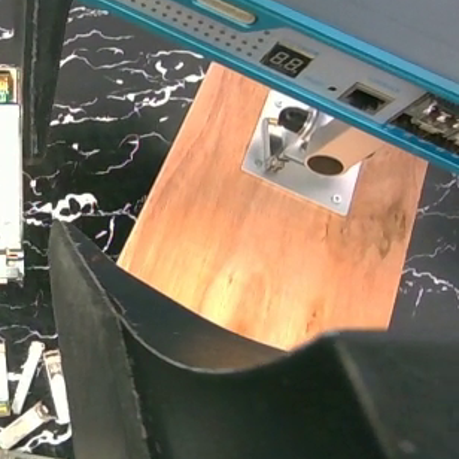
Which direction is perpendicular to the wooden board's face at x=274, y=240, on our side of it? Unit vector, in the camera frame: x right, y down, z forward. x=0.36, y=-0.34, z=-0.87
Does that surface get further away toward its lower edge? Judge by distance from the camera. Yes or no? No
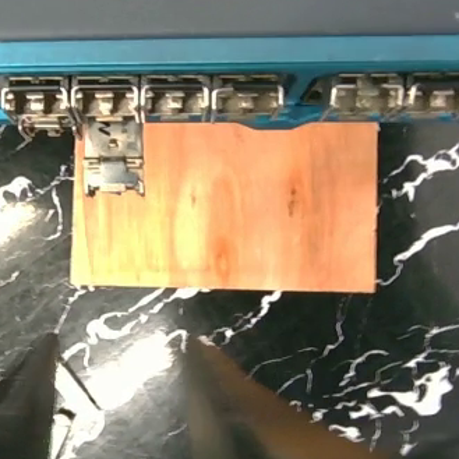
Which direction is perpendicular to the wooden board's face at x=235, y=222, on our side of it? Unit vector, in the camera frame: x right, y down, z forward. x=0.05, y=-0.09, z=-0.99
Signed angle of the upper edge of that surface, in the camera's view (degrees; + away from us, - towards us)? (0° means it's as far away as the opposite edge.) 6
